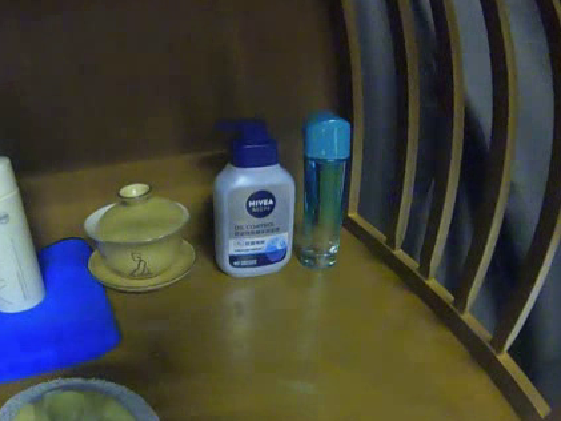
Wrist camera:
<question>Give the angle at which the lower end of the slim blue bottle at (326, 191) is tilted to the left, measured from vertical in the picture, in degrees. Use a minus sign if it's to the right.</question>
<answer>4</answer>
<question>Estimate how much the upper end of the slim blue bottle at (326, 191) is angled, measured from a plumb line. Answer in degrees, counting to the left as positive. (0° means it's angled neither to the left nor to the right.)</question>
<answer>0</answer>
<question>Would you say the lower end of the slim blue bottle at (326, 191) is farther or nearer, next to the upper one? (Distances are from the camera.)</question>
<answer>farther</answer>
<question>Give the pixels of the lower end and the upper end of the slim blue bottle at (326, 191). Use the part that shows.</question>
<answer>(317, 270) and (328, 112)</answer>
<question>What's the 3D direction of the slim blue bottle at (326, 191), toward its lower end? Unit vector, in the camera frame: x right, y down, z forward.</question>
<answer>(-0.04, 0.88, 0.47)</answer>
